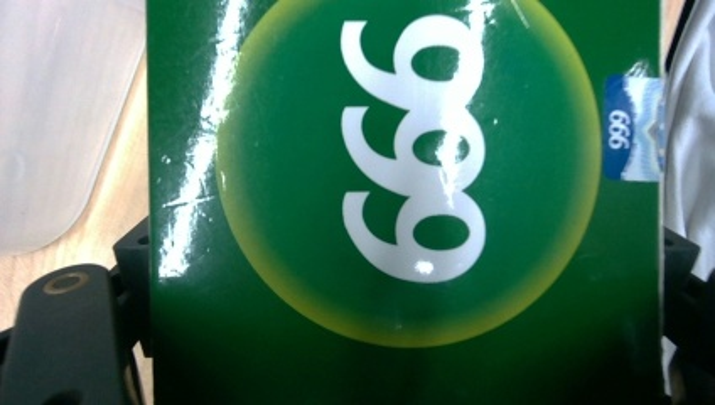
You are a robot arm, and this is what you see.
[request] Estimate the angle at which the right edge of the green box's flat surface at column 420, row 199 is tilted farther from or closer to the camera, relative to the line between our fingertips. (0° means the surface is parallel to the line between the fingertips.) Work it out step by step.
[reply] Normal (right, down, forward): (0.01, 0.02, -1.00)
Line between the fingertips: (1.00, 0.01, 0.00)
Result: 0°
